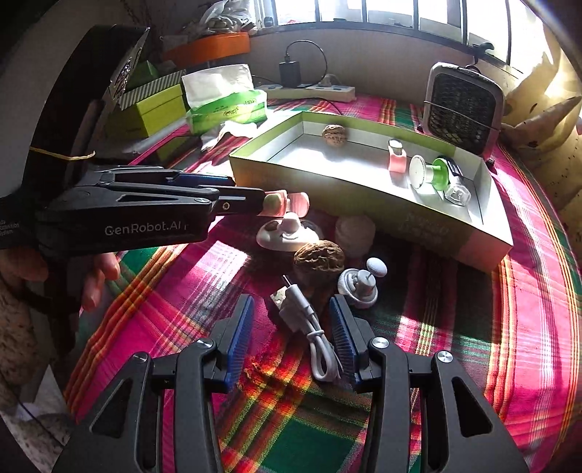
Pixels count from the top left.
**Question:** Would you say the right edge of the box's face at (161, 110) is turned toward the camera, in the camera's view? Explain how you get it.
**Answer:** Normal (right, down, forward): x=0.90, y=0.26, z=-0.35
Result: Nope

